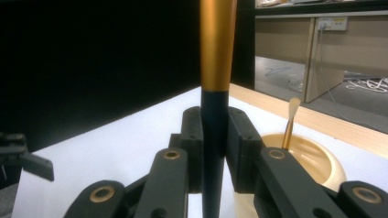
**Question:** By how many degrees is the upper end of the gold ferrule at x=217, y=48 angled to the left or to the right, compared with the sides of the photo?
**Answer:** To the right by 4°

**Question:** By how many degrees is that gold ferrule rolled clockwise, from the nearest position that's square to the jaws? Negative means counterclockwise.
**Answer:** 1

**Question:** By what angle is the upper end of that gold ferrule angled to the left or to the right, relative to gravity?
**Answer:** To the right by 9°

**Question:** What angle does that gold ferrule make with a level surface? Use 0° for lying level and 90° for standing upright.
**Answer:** 76°

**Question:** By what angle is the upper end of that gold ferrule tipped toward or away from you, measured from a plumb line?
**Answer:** Away from me by 11°

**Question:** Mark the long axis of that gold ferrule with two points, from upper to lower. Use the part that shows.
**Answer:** x=220, y=0 and x=214, y=91

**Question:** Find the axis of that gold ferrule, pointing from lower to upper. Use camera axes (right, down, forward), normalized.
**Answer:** (0.03, -0.94, -0.34)

